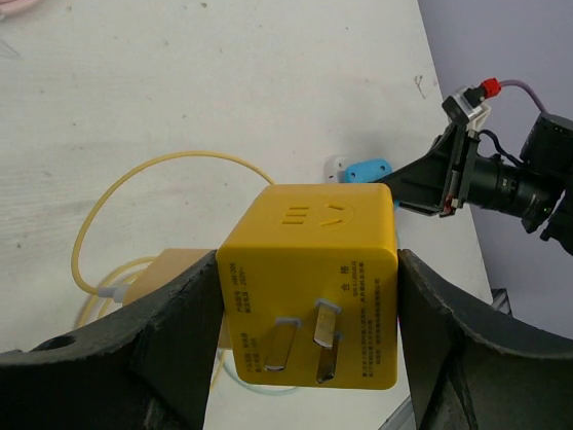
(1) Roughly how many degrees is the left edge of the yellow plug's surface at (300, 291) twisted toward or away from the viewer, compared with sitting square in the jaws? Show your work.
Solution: Normal (right, down, forward): x=-0.21, y=0.32, z=-0.92
Line between the fingertips: x=0.99, y=0.01, z=-0.10
Result: Away by 6°
